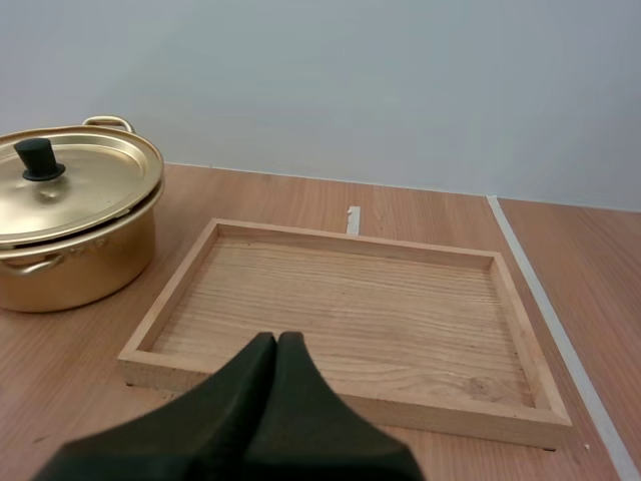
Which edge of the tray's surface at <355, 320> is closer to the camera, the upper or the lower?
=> Lower.
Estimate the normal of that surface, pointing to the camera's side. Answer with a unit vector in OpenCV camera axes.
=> (0.05, -0.81, -0.58)
